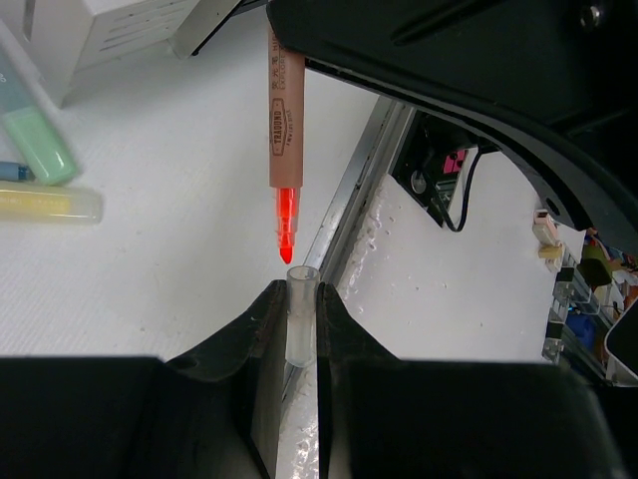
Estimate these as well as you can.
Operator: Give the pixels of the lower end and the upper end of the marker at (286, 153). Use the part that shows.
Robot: (286, 263) and (287, 28)
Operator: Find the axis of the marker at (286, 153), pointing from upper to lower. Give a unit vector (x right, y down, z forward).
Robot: (-0.03, 0.96, 0.28)
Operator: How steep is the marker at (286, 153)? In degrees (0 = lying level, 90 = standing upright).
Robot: 15°
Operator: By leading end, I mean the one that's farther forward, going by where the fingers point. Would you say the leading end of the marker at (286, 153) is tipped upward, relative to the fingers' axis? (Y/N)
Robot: Y
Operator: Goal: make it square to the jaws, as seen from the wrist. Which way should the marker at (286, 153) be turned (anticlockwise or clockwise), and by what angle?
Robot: turn it anticlockwise by 1°
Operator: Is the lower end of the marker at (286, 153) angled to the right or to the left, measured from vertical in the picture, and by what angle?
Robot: 0°
